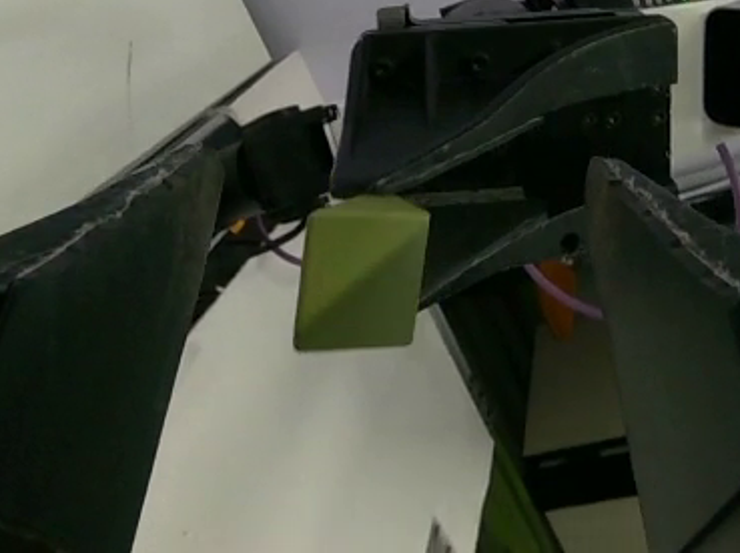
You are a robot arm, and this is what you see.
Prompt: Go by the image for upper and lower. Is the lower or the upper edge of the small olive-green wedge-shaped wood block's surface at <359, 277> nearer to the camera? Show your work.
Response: Normal (right, down, forward): (0.32, 0.26, -0.91)
Result: the upper edge

